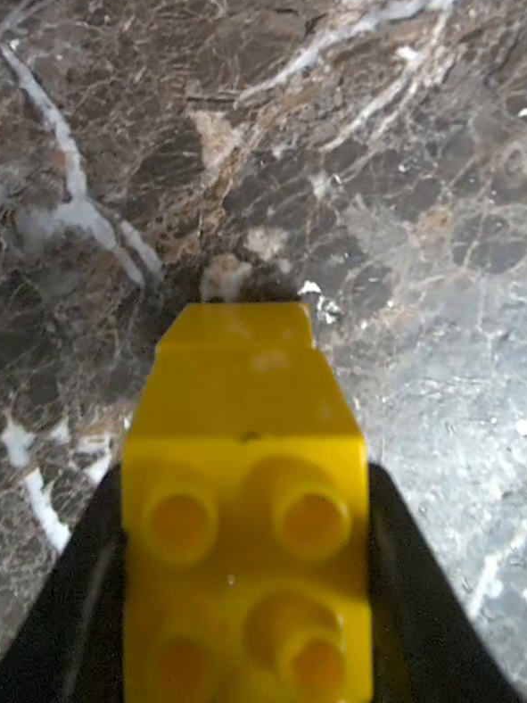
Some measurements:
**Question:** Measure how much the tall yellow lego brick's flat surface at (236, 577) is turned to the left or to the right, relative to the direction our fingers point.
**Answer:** 0°.

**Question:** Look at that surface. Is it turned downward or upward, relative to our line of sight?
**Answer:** Down.

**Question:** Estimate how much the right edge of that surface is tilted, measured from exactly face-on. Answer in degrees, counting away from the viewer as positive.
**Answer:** 1

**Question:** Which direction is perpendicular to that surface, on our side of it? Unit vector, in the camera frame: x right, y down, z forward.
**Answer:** x=0.06, y=0.16, z=-0.98

